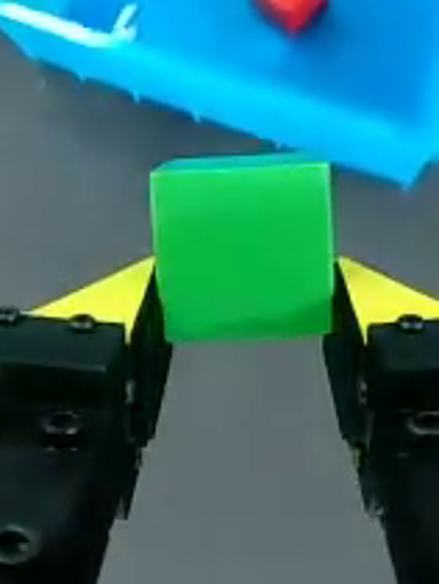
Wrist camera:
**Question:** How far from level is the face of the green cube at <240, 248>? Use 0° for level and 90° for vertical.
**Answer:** 23 deg.

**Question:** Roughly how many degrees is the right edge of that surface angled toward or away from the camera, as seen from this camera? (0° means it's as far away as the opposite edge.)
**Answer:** Away by 4 deg.

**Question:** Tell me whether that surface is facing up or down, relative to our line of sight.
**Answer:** Down.

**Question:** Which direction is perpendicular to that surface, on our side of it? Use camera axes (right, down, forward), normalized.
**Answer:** (0.04, 0.29, -0.96)

